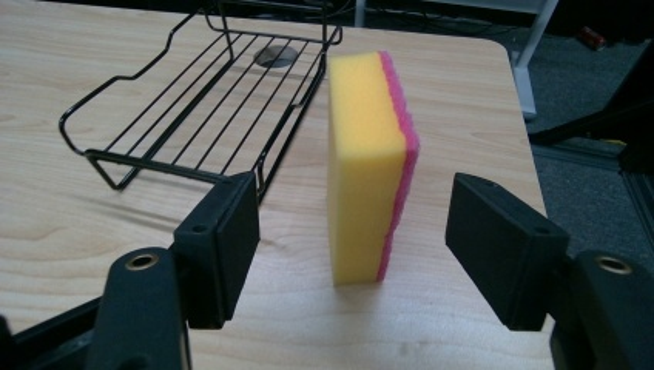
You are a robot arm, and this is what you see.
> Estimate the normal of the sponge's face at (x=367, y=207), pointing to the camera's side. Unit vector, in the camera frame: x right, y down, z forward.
x=0.03, y=0.76, z=-0.65
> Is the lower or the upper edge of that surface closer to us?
The upper edge
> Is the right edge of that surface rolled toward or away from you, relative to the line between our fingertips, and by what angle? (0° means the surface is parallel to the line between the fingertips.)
1 degree away from me
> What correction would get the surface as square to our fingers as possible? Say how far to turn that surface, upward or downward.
Turn it 32 degrees upward
